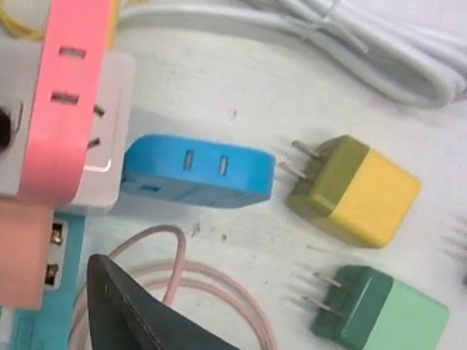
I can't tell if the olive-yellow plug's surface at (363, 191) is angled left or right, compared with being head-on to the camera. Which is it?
Right.
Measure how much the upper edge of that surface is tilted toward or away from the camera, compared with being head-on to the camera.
5 degrees away from the camera.
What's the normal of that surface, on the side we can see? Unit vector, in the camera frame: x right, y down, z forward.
[0.35, -0.10, -0.93]
